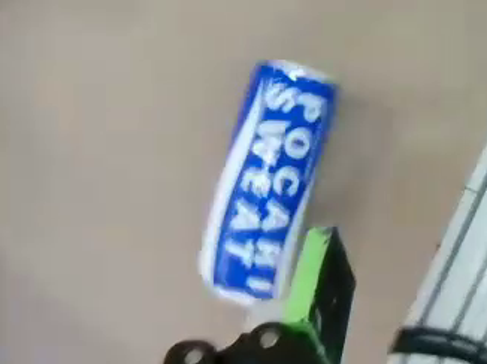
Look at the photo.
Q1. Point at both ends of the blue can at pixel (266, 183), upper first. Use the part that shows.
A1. (303, 66) and (236, 302)

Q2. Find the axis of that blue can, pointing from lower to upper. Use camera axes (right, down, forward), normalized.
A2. (0.29, -0.95, -0.08)

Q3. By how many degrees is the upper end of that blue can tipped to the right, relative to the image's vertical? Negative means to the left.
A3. 16

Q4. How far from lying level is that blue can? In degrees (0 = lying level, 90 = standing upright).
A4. 1°

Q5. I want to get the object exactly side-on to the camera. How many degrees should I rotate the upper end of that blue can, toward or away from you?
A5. turn it away from me by 4°

